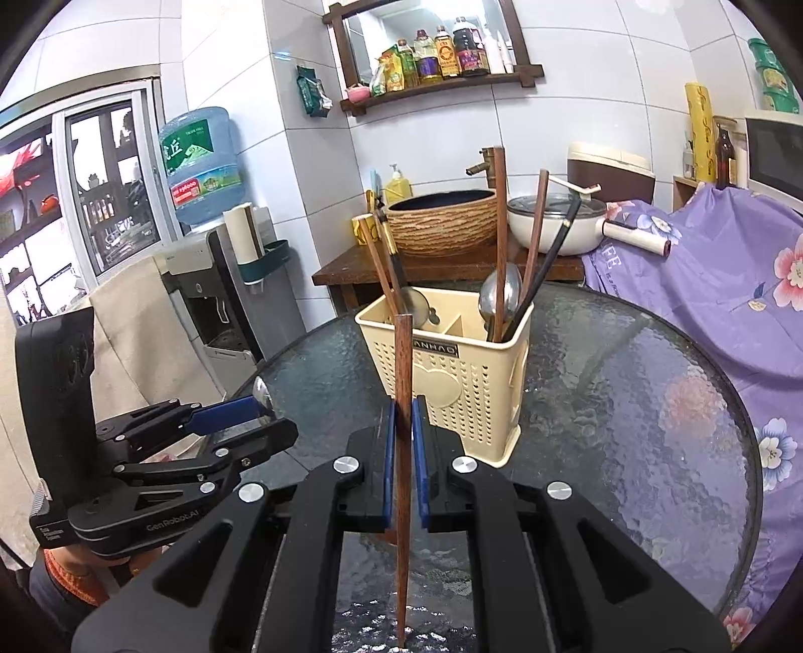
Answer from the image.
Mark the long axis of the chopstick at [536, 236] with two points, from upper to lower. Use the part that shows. [544, 169] and [523, 302]
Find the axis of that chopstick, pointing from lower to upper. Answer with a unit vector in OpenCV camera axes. x=0.17, y=-0.96, z=-0.23
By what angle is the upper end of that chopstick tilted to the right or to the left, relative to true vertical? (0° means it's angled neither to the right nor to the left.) 13 deg to the right
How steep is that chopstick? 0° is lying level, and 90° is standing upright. 64 deg
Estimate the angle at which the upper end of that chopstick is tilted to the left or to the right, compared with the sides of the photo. 9 deg to the right
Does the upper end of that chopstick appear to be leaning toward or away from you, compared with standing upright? away from me
